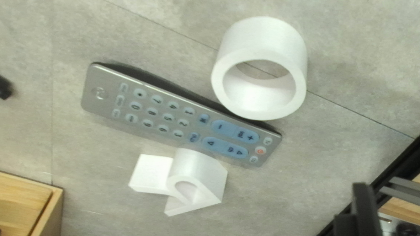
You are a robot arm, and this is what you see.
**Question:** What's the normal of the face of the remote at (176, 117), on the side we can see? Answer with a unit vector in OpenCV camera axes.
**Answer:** [-0.11, 0.66, -0.74]

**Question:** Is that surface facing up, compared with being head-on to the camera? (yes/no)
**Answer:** No

